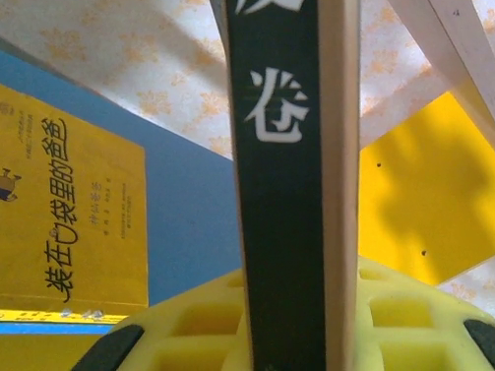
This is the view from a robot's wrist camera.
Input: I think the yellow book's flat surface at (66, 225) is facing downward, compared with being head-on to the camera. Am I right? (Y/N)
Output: N
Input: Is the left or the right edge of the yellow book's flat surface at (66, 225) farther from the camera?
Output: Right.
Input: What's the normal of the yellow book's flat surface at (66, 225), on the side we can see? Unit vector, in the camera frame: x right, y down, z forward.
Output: x=0.72, y=-0.48, z=-0.50
